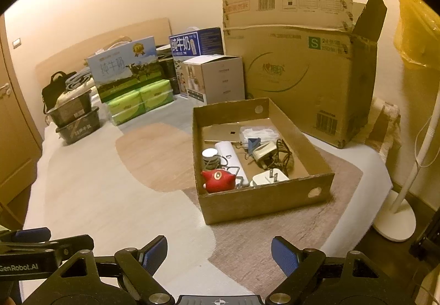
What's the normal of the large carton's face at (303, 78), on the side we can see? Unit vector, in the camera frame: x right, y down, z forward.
[-0.78, 0.42, -0.47]
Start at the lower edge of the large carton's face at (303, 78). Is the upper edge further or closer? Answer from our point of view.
closer
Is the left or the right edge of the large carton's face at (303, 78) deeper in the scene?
the left edge
